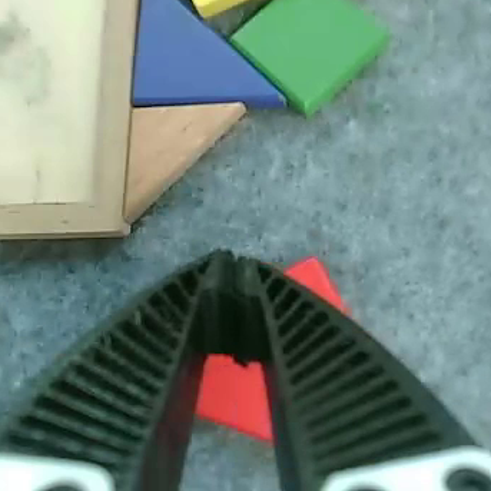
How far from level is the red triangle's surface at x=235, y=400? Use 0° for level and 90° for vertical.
4°.
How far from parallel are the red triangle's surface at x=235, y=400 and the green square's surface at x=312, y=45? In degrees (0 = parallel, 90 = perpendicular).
4°.
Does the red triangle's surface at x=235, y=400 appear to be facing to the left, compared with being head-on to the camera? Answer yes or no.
Yes.
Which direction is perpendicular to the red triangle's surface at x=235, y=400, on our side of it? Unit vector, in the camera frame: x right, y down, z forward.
x=-0.17, y=-0.23, z=-0.96
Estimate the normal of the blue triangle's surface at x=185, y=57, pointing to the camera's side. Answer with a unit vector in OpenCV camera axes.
x=-0.21, y=-0.19, z=-0.96
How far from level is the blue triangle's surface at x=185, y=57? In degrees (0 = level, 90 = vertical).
3°.
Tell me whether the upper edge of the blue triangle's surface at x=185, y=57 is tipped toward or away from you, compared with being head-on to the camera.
Away.
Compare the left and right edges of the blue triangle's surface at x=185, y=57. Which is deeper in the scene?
Left.
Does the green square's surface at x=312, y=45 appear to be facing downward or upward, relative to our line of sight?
Up.
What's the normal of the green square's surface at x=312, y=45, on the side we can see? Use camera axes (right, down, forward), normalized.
x=-0.17, y=-0.17, z=-0.97
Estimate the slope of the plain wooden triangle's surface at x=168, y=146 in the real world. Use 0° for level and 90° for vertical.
1°.
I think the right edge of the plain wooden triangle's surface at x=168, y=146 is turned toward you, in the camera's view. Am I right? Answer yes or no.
Yes.
